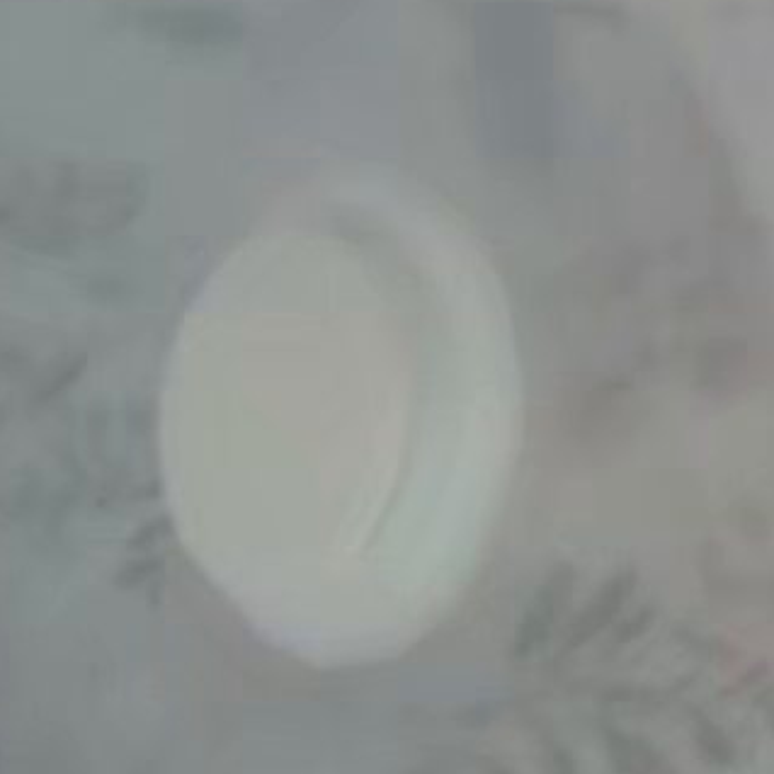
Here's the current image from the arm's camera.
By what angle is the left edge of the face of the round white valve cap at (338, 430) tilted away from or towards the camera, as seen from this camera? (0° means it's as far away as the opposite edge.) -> Away from the camera by 42°
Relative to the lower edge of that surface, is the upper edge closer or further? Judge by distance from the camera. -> Further
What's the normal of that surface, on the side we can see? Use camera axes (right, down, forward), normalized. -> [-0.62, -0.30, -0.72]
